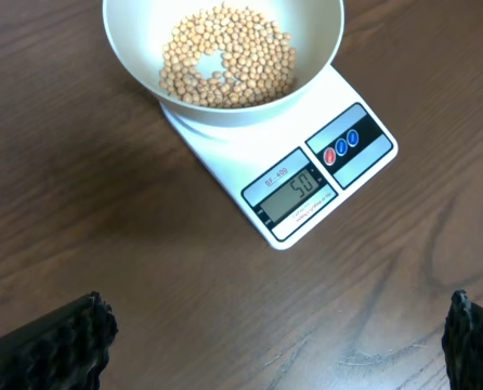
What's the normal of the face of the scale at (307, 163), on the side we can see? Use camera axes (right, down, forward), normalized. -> x=0.07, y=-0.18, z=-0.98
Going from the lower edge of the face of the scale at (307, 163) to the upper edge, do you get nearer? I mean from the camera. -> no
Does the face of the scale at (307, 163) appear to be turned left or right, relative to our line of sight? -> right
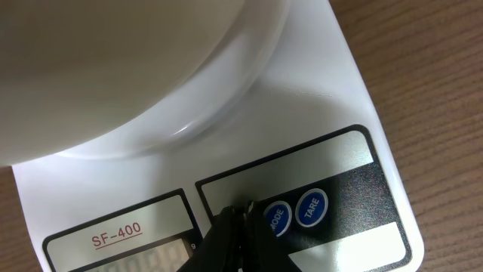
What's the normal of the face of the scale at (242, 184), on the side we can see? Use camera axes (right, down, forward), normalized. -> x=-0.11, y=0.03, z=-0.99
